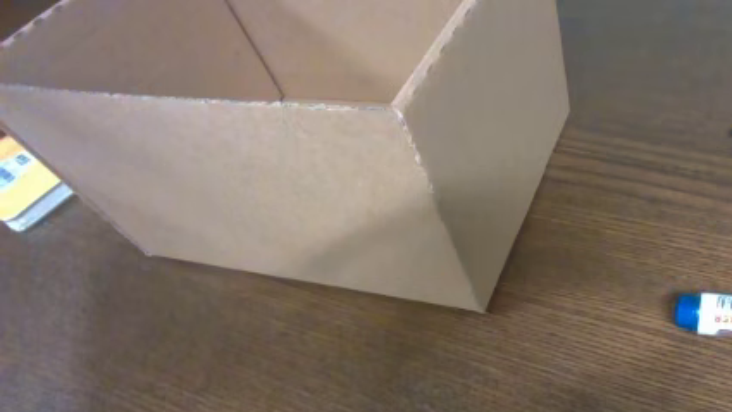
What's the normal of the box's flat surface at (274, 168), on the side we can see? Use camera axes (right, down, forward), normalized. (-0.44, 0.74, -0.51)
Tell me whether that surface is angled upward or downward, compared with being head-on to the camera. Downward.
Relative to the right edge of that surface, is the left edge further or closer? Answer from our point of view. Further.
